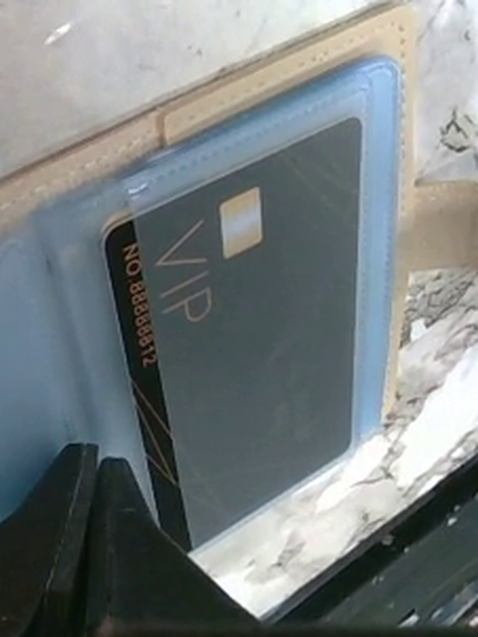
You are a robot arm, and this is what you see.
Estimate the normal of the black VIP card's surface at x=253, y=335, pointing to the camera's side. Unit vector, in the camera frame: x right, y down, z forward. (0.63, 0.44, -0.64)
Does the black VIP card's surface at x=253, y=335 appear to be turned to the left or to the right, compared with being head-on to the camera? right
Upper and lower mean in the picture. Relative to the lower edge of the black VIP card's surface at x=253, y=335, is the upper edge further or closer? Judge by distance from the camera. closer
